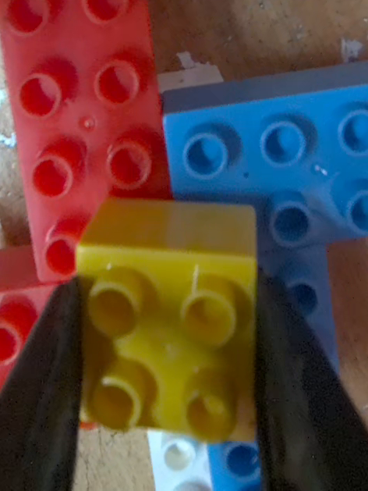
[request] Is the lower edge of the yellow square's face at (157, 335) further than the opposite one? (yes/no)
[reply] Yes
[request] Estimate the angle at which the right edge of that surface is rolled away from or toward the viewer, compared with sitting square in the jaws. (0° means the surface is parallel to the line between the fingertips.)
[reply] Toward the viewer by 4°
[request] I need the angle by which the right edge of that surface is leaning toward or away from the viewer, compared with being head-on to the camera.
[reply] Toward the viewer by 7°
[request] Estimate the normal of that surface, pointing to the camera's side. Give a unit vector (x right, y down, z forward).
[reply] [-0.05, 0.39, -0.92]
